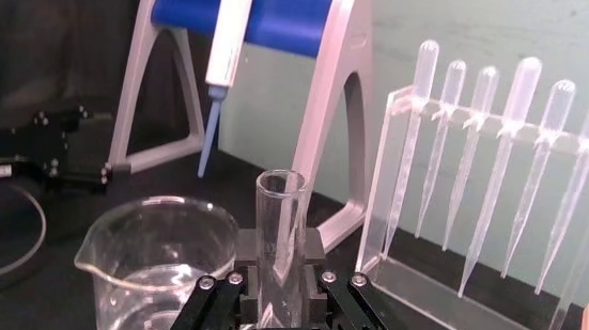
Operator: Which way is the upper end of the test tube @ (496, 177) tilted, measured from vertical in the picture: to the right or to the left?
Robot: right
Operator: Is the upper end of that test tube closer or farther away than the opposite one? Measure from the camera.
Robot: closer
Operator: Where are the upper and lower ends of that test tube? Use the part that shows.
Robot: (531, 57) and (461, 297)
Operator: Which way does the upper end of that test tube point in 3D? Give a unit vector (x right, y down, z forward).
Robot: [0.10, -0.88, -0.46]
